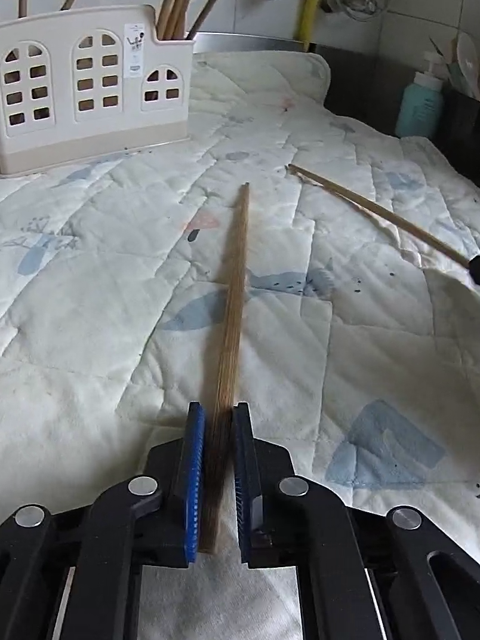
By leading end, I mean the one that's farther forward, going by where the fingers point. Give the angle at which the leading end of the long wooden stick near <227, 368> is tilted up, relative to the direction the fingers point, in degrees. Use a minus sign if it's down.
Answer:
31
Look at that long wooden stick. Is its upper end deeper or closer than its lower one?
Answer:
deeper
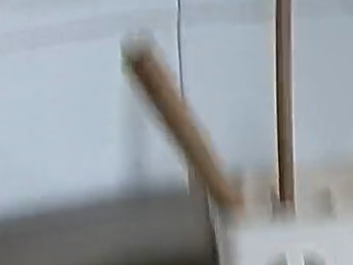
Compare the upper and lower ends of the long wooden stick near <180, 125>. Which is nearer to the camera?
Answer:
the upper end
